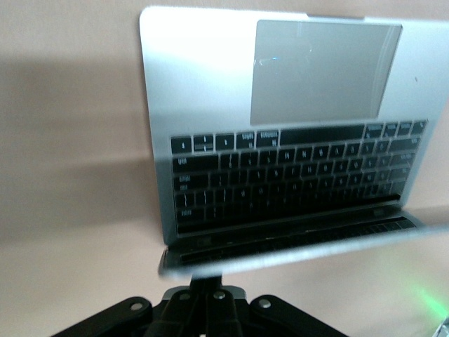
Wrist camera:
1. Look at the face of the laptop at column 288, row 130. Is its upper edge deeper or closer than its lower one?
Closer
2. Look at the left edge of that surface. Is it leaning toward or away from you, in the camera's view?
Toward me
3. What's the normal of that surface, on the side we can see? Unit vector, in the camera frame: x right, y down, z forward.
(0.26, 0.43, -0.87)
